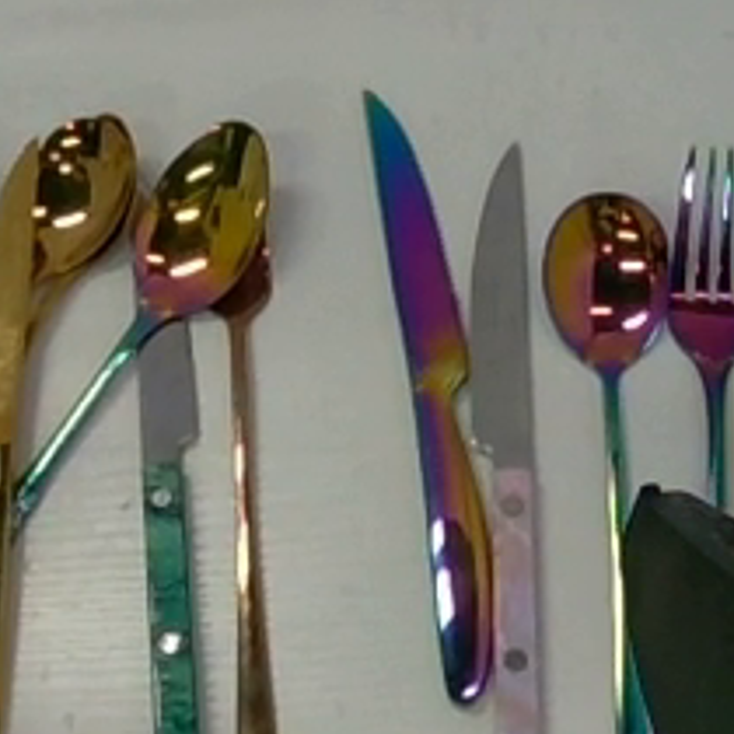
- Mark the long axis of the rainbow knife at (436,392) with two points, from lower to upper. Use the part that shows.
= (480,703) and (392,88)
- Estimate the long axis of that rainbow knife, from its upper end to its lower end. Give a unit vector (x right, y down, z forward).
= [0.10, 0.89, -0.45]
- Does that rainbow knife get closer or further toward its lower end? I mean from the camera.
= closer
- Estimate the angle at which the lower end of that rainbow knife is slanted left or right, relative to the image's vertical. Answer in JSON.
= {"direction": "right", "degrees": 8}
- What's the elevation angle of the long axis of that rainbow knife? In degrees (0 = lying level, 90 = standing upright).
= 1 degree
